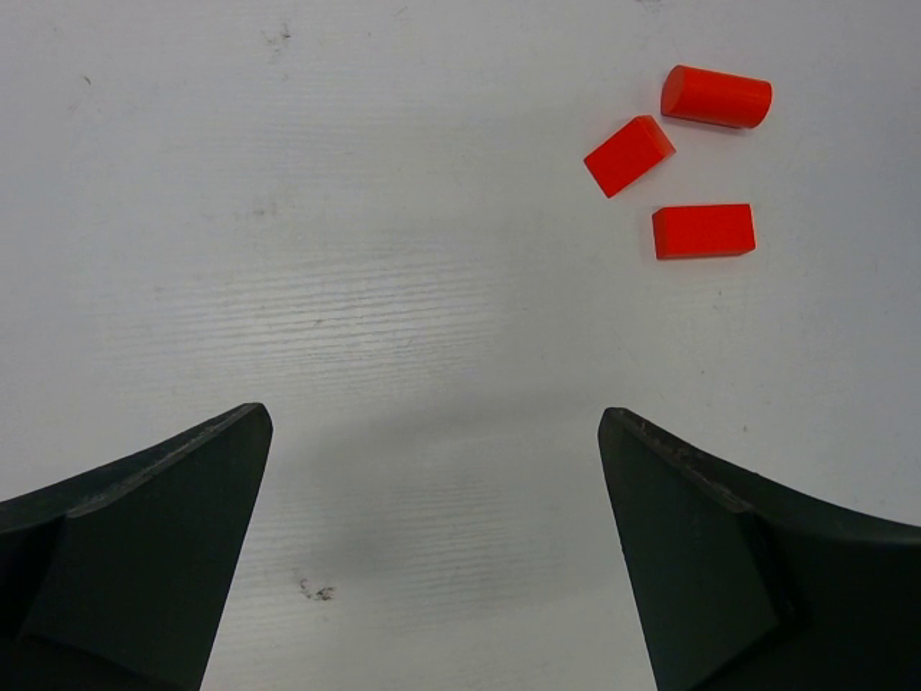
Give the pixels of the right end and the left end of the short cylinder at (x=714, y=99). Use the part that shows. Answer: (x=768, y=110) and (x=662, y=88)
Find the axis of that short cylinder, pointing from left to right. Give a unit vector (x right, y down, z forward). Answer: x=0.98, y=0.12, z=0.13
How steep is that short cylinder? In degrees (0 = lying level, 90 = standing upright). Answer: 0 deg
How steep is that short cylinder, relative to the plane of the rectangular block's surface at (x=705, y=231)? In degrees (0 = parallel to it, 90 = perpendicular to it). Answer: 1 deg
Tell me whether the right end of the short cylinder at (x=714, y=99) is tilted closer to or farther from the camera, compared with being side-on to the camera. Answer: farther
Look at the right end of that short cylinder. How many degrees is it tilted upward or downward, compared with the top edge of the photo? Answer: 11 deg down
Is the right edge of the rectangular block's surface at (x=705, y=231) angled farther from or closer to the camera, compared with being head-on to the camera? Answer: farther
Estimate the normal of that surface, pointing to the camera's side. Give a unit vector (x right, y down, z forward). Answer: x=0.12, y=-0.05, z=-0.99
